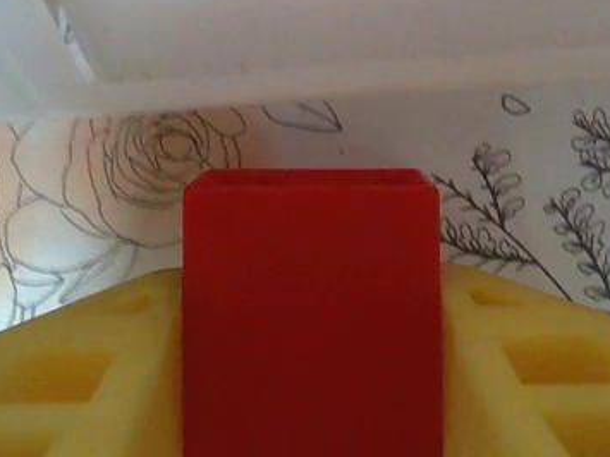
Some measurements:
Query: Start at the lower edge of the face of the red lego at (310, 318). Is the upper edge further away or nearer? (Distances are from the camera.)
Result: Nearer.
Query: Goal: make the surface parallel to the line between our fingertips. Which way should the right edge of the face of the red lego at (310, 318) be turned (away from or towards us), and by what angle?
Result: Turn it away from us by 2 degrees.
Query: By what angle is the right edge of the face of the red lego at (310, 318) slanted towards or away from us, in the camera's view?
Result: Towards us by 2 degrees.
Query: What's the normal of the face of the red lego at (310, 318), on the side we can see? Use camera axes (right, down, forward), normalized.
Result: (-0.04, 0.23, -0.97)
